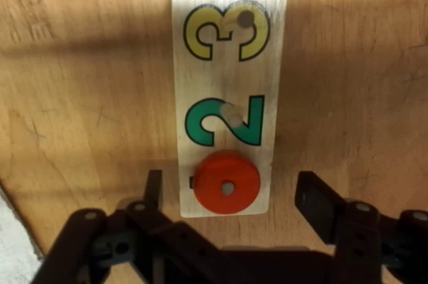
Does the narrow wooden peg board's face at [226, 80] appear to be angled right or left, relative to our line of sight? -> Right
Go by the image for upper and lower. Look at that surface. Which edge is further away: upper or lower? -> Lower
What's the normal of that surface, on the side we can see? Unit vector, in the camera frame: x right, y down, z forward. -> (0.13, 0.34, -0.93)
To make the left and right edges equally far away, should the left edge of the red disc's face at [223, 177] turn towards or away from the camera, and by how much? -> Turn it away from the camera by 8 degrees
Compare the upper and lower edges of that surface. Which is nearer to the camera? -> Upper
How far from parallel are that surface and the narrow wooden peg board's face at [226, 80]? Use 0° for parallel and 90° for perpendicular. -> 3 degrees
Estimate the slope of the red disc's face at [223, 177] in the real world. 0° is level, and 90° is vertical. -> 4 degrees
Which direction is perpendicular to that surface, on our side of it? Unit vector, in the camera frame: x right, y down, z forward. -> (0.11, 0.29, -0.95)
